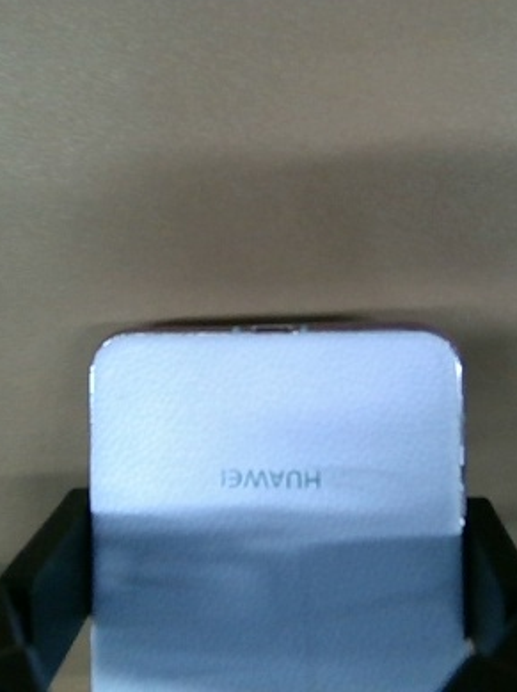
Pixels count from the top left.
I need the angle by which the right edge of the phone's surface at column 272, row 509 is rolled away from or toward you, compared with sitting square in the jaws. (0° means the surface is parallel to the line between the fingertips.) Toward by 1°
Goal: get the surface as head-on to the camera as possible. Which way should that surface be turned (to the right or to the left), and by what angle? Turn it right by 6°
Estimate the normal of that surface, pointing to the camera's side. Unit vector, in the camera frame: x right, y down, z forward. [-0.13, 0.05, -0.99]
